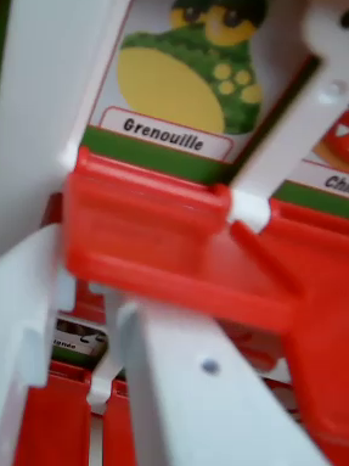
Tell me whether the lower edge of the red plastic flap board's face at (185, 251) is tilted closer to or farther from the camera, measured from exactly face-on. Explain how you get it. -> Normal (right, down, forward): [0.35, -0.84, -0.42]
Result: closer to the camera
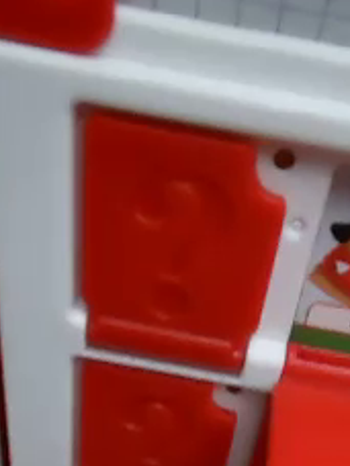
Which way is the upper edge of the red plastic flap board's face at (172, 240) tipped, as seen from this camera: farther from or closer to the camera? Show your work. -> Normal (right, down, forward): [-0.16, 0.46, -0.88]
Result: closer to the camera
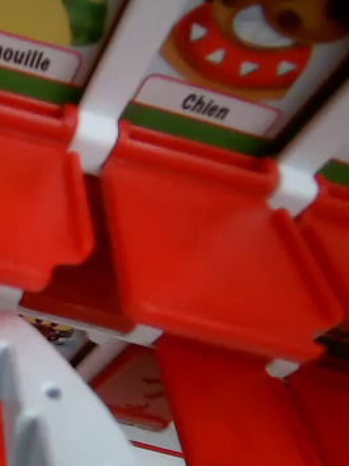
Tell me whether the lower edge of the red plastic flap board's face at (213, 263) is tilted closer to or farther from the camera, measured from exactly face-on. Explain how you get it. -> Normal (right, down, forward): [0.50, -0.71, -0.50]
Result: closer to the camera
